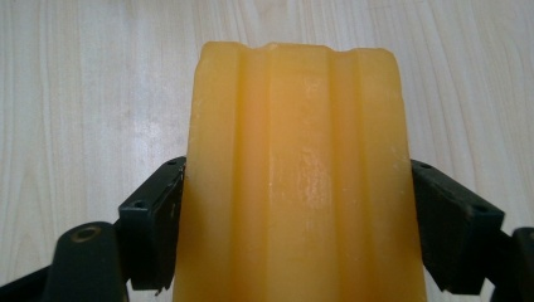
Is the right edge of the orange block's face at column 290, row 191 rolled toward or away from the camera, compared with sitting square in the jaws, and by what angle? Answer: Toward by 1°.
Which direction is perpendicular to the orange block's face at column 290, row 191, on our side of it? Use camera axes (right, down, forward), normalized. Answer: [0.00, -0.21, -0.98]
